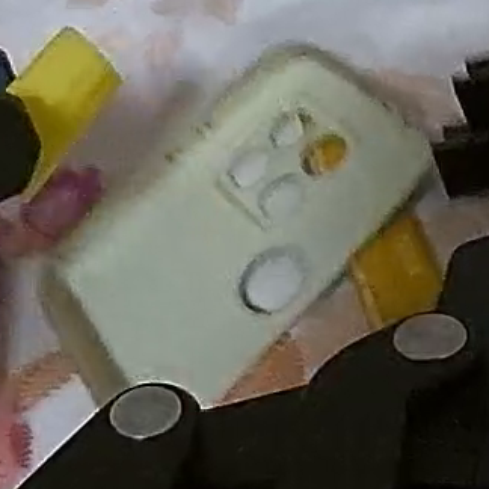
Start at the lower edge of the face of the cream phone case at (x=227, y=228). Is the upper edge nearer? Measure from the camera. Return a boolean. false
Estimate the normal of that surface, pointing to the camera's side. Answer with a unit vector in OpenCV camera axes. [-0.45, -0.52, -0.73]
